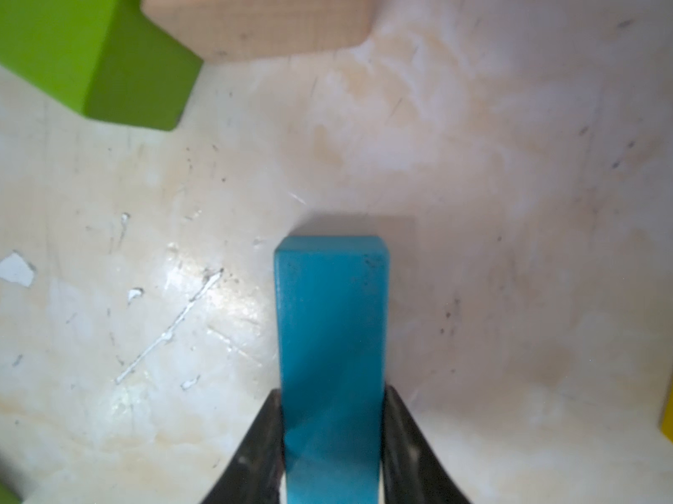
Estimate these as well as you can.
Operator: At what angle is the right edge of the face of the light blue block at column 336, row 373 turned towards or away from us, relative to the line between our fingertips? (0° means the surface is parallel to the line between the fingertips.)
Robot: 0°
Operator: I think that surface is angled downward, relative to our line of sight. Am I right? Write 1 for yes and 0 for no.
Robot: 1
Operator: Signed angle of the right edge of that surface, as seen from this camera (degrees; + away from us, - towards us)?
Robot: 0
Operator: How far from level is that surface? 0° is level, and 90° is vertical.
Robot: 3°
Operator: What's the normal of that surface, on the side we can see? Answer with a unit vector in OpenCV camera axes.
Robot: (0.00, 0.23, -0.97)
